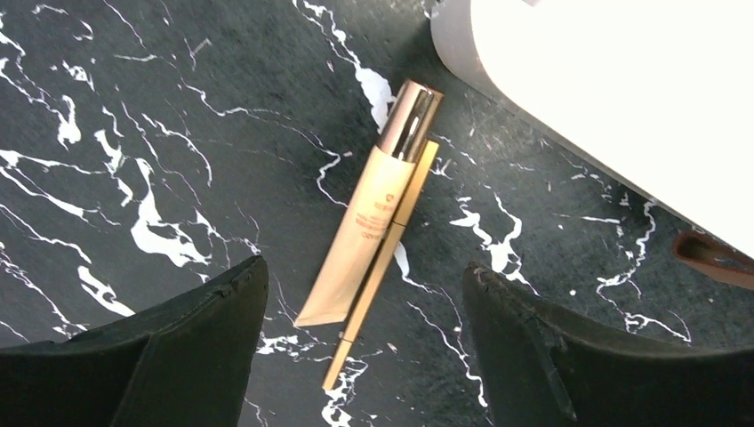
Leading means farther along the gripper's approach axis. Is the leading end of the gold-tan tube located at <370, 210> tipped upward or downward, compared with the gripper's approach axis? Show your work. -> Ends: upper <426, 86>; lower <314, 333>
Axis, lower to upper (right, down, forward): (0.39, -0.83, -0.40)
Fingers: (-0.01, -0.76, 0.65)
Result: Up
